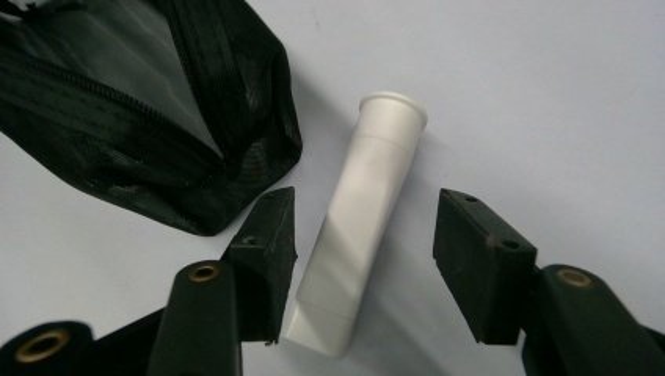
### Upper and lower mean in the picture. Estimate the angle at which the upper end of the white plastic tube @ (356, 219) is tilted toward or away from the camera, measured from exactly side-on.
7 degrees away.

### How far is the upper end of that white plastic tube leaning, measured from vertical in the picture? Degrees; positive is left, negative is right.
-19

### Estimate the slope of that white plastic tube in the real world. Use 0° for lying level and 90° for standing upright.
8 degrees.

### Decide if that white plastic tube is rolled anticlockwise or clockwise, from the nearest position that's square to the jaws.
Clockwise.

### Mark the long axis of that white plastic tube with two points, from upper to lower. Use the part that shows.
(399, 95) and (312, 348)

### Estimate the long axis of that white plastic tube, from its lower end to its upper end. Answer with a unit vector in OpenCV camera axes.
[0.34, -0.93, 0.16]

